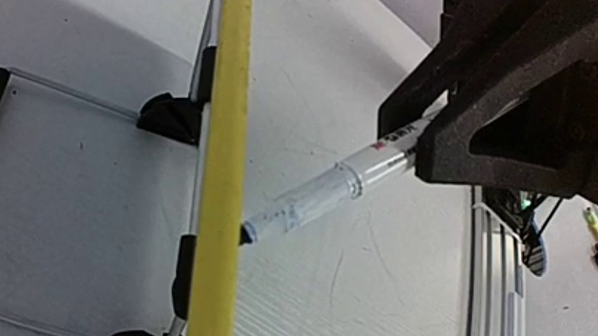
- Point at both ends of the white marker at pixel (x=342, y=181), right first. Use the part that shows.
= (x=442, y=121) and (x=241, y=240)
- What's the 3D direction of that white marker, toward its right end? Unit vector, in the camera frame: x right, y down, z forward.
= x=0.79, y=-0.44, z=0.43
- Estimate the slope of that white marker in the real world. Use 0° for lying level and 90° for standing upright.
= 24°.
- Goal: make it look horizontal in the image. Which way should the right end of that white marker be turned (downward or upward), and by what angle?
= Turn it 31° downward.
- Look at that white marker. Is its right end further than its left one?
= Yep.
